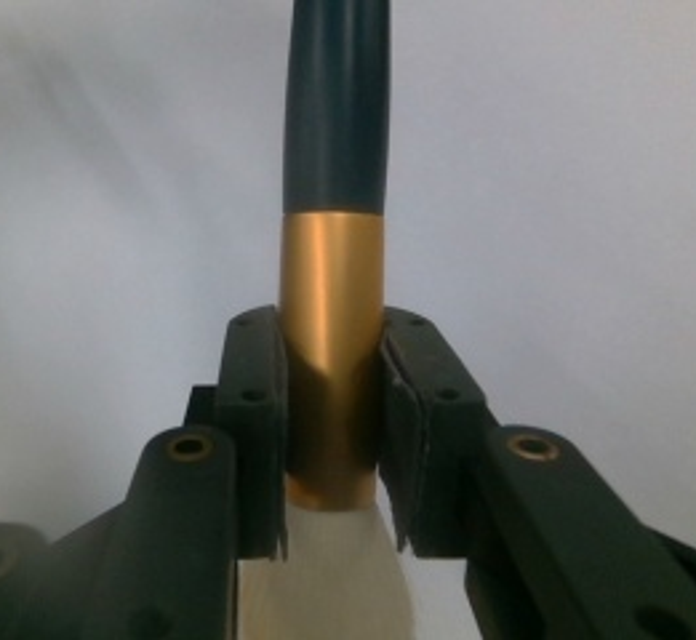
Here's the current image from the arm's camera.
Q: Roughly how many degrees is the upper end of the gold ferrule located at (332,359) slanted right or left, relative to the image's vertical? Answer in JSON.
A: {"direction": "left", "degrees": 1}
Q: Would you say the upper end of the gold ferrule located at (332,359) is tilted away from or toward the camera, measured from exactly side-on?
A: toward
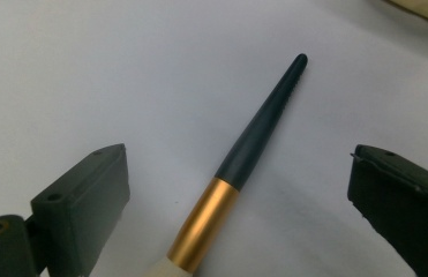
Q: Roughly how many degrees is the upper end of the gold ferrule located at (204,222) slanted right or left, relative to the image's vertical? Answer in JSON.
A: {"direction": "right", "degrees": 29}
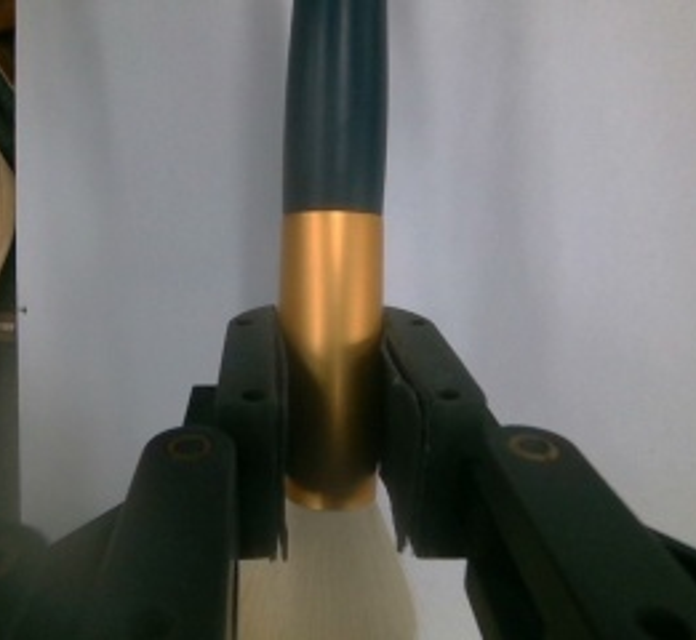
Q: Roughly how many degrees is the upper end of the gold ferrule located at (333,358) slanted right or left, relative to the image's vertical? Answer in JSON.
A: {"direction": "right", "degrees": 1}
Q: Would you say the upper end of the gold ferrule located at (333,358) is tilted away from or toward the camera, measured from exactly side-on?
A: toward
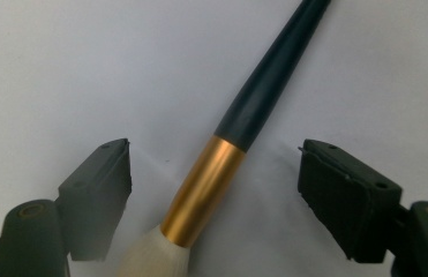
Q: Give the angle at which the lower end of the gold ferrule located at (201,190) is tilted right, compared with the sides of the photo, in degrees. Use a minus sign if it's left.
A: -30
